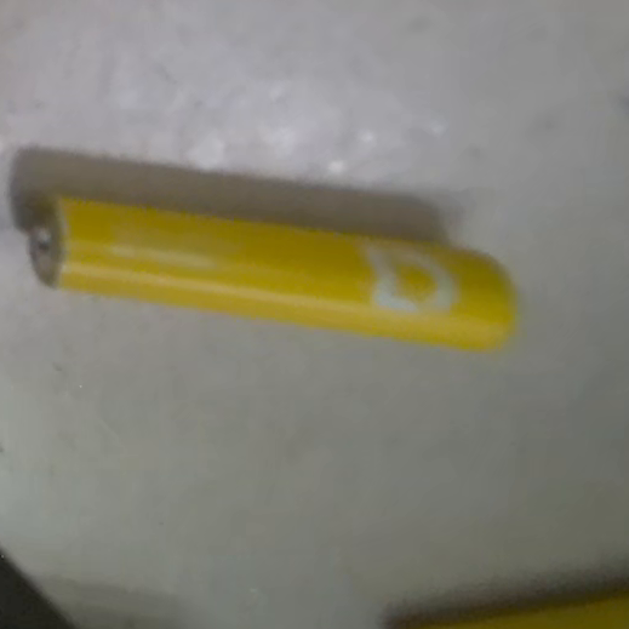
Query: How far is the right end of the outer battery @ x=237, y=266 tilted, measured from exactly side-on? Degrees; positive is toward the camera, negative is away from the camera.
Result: -28
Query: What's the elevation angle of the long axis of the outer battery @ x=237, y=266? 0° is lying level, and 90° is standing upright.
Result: 1 degree.
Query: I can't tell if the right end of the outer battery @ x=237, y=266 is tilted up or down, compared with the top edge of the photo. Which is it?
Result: Down.
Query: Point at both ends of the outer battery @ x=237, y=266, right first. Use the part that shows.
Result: x=516, y=309 and x=30, y=235
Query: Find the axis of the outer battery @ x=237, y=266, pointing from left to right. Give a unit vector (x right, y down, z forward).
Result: [0.86, 0.06, 0.51]
